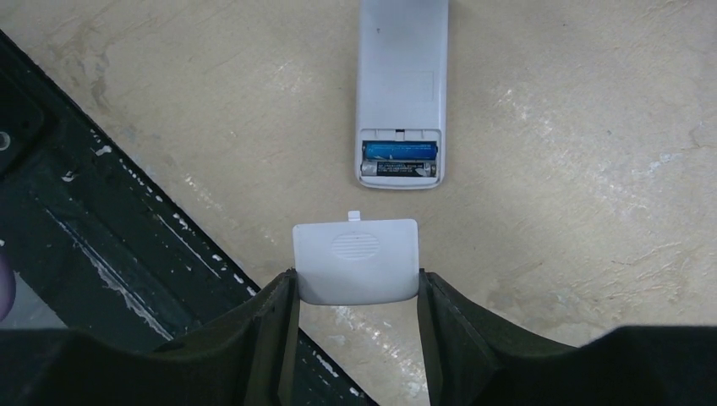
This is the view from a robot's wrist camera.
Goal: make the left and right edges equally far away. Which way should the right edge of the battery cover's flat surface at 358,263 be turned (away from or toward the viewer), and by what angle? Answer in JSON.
{"turn": "away", "degrees": 2}
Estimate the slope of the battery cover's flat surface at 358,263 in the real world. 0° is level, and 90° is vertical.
8°
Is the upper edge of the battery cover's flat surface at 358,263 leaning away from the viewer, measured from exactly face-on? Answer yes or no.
no
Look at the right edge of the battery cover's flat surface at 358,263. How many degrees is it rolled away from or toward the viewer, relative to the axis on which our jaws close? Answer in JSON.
{"direction": "toward", "degrees": 1}
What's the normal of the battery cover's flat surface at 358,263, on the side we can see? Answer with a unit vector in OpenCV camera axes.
x=-0.03, y=0.11, z=-0.99
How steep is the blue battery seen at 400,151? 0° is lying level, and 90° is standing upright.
1°
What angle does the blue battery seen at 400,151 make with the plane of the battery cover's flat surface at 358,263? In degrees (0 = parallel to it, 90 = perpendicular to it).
6°
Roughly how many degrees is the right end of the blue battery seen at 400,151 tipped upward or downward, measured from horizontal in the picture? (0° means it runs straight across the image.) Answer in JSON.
{"direction": "down", "degrees": 2}
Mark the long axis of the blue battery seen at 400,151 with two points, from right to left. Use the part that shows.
437,152 and 363,149
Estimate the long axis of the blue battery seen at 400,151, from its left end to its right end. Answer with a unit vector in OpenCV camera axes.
x=0.99, y=0.05, z=-0.12
